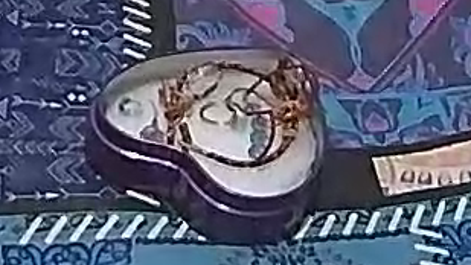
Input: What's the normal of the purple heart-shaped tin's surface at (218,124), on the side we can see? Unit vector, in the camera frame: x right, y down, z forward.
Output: (0.24, -0.56, -0.80)
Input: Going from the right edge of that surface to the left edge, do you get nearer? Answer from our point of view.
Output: Yes
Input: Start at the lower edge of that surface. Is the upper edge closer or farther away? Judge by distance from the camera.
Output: Farther away
